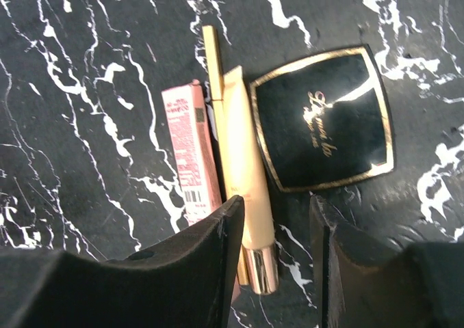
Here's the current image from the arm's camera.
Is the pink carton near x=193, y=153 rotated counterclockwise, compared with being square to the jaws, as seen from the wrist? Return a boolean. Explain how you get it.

Ends: upper x=179, y=81; lower x=207, y=221
Axis, lower to upper (right, down, forward): [-0.18, -0.98, -0.07]
Fingers: [0.11, -0.76, 0.64]
Result: True

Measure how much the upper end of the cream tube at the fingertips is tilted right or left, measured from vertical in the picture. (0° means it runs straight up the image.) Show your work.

Ends: upper x=228, y=67; lower x=270, y=293
Result: 11° left.

